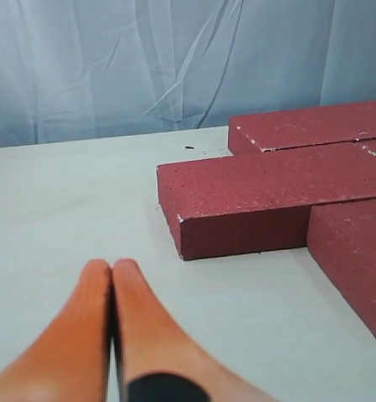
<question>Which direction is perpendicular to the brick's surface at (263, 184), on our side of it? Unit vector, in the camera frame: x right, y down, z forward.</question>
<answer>x=0.01, y=-0.85, z=-0.52</answer>
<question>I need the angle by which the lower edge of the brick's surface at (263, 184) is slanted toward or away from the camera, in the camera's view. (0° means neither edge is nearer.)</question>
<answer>61 degrees toward the camera</answer>
